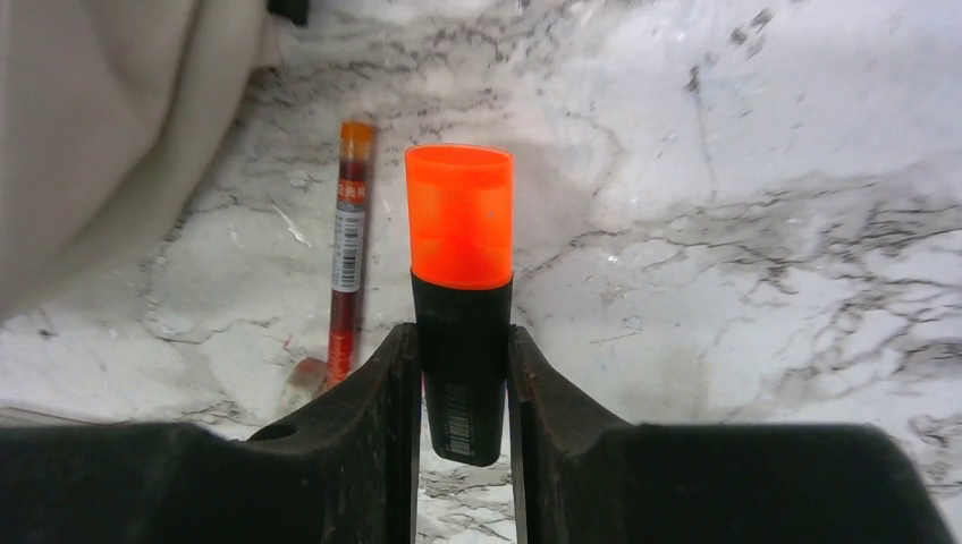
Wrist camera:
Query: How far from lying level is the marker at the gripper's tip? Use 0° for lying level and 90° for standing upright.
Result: 6°
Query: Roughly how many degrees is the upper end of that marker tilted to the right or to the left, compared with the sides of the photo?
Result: 1° left
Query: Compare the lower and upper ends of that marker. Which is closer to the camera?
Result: Upper
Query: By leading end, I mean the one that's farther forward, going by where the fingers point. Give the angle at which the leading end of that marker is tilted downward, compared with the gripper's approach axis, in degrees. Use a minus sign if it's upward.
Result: -68
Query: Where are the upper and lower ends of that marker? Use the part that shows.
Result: (459, 144) and (466, 466)
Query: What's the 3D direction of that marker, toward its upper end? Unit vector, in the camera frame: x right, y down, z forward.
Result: (0.00, -0.88, -0.47)
